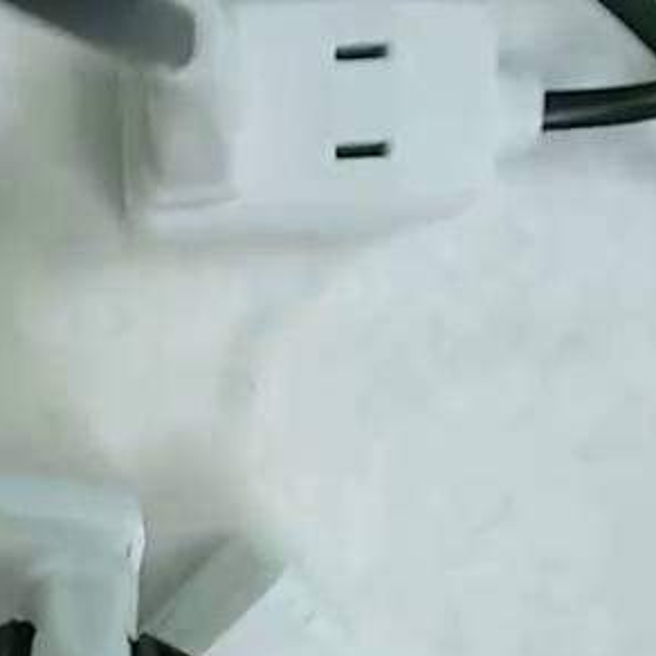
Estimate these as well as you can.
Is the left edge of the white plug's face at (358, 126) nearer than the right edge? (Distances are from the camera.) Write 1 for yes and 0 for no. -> 1
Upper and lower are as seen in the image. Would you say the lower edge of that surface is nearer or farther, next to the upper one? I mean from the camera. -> nearer
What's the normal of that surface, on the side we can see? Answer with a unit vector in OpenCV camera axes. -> (0.21, -0.08, -0.97)
